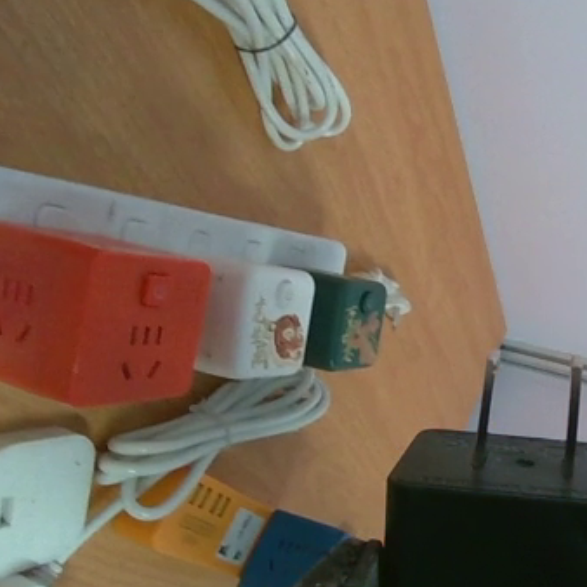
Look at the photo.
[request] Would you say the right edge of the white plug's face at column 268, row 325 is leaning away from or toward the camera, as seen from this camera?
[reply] away
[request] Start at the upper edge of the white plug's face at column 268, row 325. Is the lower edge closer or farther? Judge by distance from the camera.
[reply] farther
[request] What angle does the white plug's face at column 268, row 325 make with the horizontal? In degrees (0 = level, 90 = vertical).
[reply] 2°
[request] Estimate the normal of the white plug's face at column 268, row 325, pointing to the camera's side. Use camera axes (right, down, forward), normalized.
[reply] x=0.80, y=0.16, z=-0.58
